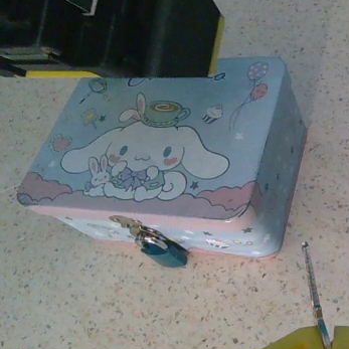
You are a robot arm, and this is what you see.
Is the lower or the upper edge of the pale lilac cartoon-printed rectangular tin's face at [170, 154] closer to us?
the lower edge
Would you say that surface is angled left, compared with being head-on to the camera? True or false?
true
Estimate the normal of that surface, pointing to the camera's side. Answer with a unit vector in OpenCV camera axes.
[-0.49, -0.50, -0.72]
